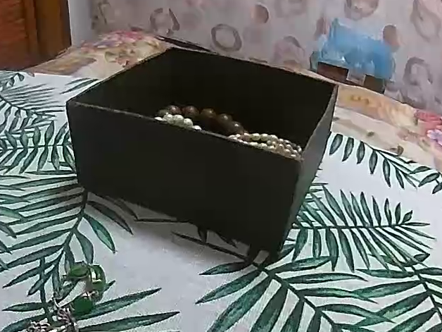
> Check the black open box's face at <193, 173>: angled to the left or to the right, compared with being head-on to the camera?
Left
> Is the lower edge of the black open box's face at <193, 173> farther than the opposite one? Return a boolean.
True
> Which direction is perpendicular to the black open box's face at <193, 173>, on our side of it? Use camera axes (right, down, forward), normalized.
[-0.37, 0.46, -0.80]
